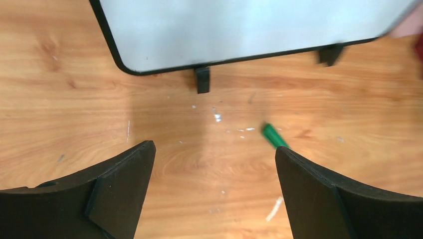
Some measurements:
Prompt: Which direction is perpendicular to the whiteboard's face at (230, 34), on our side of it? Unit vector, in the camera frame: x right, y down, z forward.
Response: x=0.28, y=0.85, z=-0.45

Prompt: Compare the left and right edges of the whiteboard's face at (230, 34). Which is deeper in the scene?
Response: Right.

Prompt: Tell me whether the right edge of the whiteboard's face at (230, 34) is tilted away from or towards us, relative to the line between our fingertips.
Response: Away.

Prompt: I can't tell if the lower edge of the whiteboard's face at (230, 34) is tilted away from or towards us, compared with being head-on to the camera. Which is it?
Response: Away.

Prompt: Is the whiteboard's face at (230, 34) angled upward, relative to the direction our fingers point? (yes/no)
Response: No.

